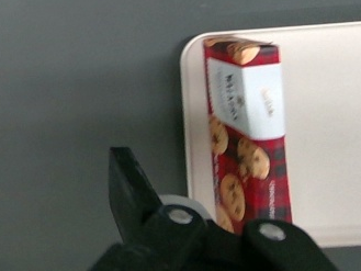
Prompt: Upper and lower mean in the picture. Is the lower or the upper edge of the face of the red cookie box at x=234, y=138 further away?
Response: the lower edge

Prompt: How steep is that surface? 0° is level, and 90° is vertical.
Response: 89°

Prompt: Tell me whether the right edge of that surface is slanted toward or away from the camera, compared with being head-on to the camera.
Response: toward the camera

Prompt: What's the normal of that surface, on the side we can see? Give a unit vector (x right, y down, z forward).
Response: x=-0.94, y=0.13, z=-0.33

